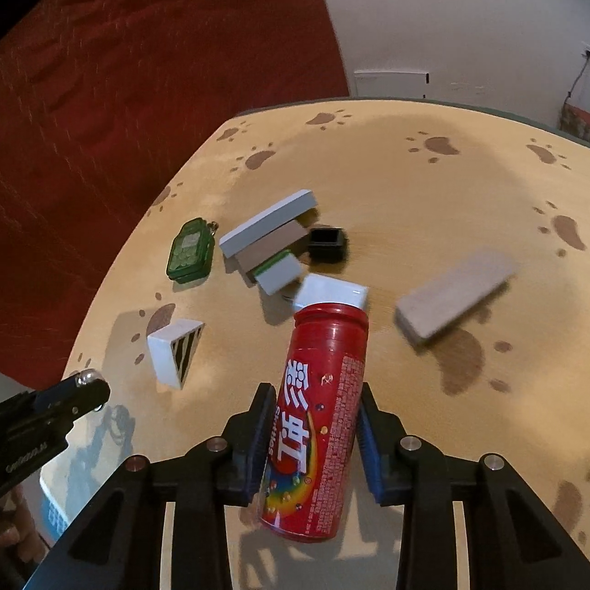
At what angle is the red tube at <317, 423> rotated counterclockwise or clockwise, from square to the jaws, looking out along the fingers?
12° CW
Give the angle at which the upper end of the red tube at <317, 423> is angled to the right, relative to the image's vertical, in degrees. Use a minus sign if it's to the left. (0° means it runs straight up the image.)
10
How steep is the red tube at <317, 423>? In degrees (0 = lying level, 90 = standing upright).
4°
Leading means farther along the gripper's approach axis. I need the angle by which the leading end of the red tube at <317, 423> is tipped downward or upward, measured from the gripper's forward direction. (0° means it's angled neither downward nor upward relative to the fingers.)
57° up
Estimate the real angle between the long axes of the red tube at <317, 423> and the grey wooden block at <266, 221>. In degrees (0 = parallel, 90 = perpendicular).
49°
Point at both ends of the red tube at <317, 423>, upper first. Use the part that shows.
<337, 303> and <294, 540>
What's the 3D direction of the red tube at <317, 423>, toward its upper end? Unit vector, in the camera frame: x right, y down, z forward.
(0.20, -0.91, 0.38)
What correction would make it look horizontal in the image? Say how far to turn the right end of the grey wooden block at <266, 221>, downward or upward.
Turn it 32° down
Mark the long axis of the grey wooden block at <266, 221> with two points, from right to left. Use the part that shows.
<313, 194> and <221, 251>
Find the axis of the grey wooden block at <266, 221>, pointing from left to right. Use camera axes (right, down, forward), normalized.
(0.84, -0.54, -0.01)
